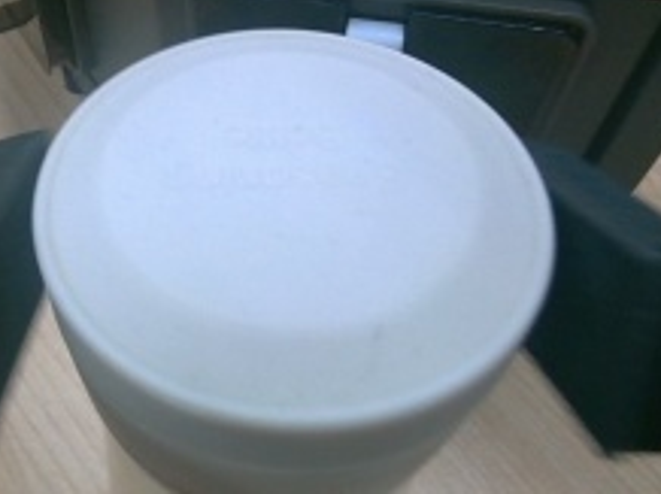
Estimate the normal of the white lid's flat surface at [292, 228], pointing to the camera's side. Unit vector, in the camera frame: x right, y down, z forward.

(0.13, -0.55, -0.82)

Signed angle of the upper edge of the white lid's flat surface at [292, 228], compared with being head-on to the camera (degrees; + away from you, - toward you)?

35

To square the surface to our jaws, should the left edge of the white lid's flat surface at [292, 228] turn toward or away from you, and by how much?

turn it 1 deg toward me

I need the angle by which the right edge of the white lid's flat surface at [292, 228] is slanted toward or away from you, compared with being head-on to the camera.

6 deg away

